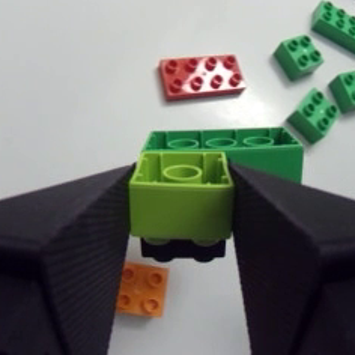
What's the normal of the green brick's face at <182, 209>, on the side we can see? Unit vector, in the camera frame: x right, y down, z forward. x=-0.07, y=0.39, z=-0.92
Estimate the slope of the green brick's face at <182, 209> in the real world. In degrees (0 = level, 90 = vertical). 40°
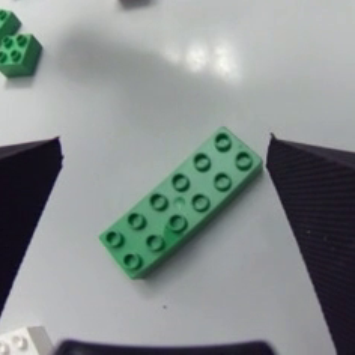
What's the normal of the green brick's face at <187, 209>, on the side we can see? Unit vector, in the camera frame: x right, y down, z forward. x=-0.20, y=-0.23, z=-0.95
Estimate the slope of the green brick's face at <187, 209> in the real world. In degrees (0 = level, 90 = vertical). 2°
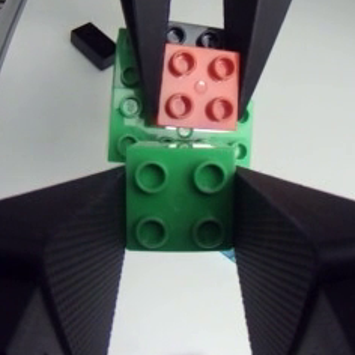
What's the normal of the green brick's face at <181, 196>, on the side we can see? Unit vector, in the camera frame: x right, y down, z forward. x=0.04, y=0.13, z=-0.99
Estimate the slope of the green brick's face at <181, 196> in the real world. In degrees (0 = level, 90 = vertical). 37°
